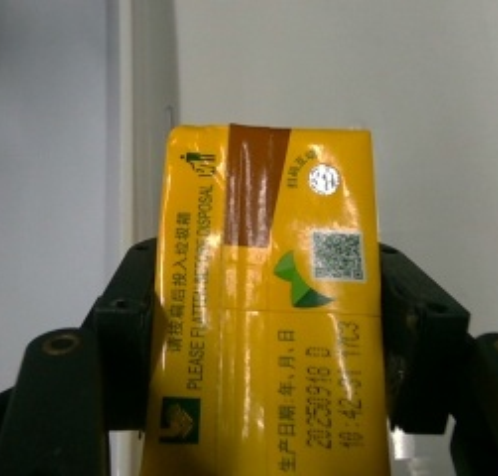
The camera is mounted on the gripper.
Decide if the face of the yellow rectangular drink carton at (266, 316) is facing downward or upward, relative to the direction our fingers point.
up

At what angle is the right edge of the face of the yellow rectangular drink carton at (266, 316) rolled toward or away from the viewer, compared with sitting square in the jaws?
toward by 2 degrees

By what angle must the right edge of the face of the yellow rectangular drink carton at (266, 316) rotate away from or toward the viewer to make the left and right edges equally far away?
turn it toward the viewer by 5 degrees

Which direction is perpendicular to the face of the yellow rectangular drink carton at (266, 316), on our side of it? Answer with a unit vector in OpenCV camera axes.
(0.04, -0.28, -0.96)

